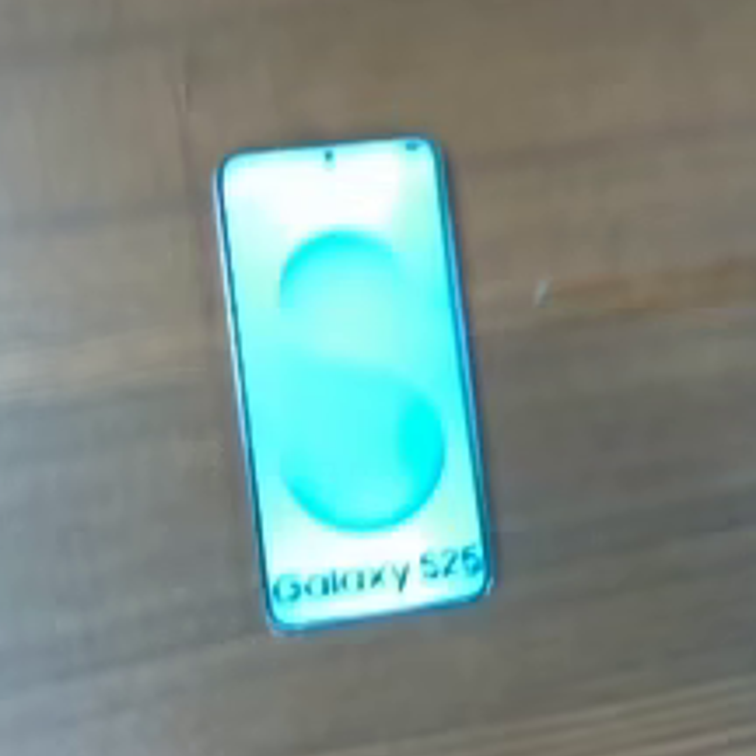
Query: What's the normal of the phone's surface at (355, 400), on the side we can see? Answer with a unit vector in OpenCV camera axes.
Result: [0.07, 0.04, -1.00]
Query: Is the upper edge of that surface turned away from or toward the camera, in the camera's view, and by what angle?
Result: 3 degrees toward the camera
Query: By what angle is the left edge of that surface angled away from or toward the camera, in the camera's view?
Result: 3 degrees toward the camera
